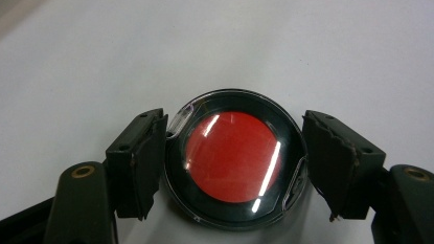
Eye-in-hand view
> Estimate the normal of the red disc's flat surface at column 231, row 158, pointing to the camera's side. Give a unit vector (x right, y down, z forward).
x=0.04, y=-0.42, z=-0.91
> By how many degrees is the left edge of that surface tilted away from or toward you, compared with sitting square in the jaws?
Toward me by 2 degrees.
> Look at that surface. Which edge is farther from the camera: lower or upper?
The upper edge.
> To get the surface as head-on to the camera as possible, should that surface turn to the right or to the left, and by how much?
Turn it to the left by 6 degrees.
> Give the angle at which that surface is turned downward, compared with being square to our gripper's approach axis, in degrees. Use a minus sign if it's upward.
-43
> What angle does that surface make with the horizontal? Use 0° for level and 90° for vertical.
1 degree.
